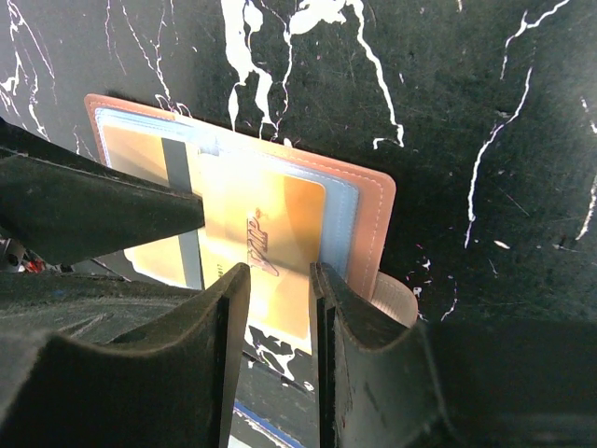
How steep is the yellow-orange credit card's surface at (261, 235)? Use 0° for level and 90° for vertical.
5°

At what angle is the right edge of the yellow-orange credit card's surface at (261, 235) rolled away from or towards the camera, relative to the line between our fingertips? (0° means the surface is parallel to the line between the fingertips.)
29° towards the camera

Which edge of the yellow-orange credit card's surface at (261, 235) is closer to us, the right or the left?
the right edge

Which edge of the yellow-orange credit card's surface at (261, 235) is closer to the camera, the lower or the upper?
the upper edge

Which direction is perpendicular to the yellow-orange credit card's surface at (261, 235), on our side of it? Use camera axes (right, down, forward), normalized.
(-0.46, 0.46, -0.76)

